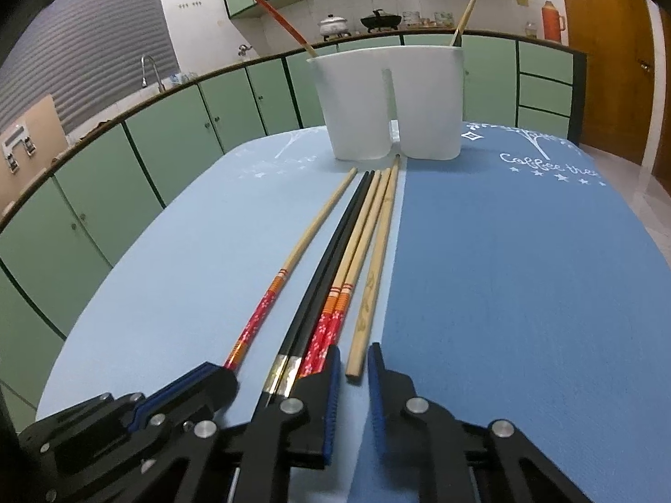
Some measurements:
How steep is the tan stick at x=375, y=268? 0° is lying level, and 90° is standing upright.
0 degrees

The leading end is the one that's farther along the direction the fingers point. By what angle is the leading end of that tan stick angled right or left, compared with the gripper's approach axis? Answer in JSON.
{"direction": "right", "degrees": 14}

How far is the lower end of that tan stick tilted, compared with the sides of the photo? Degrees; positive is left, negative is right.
12

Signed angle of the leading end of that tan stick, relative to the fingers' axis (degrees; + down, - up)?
-35

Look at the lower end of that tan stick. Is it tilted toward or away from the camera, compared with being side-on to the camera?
Toward

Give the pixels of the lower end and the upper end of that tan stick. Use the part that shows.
x=351, y=380 and x=397, y=156

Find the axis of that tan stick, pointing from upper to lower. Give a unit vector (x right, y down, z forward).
[-0.24, 0.67, -0.70]

